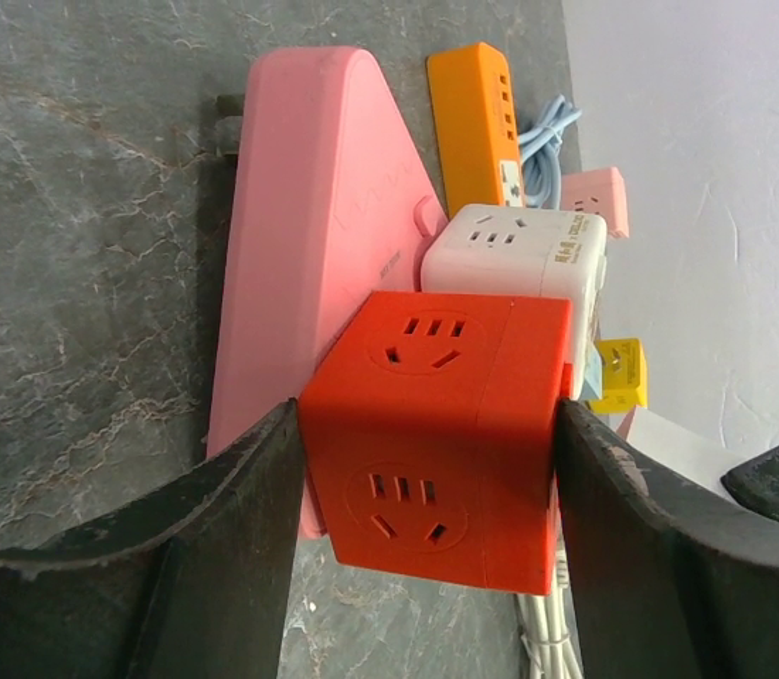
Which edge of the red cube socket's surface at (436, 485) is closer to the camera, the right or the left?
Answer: the right edge
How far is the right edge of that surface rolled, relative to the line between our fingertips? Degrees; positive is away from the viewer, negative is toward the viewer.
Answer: -15
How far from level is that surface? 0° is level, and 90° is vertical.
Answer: 85°
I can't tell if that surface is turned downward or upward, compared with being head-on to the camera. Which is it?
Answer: downward
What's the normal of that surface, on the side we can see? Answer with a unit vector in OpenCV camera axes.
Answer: x=-0.31, y=0.50, z=-0.81
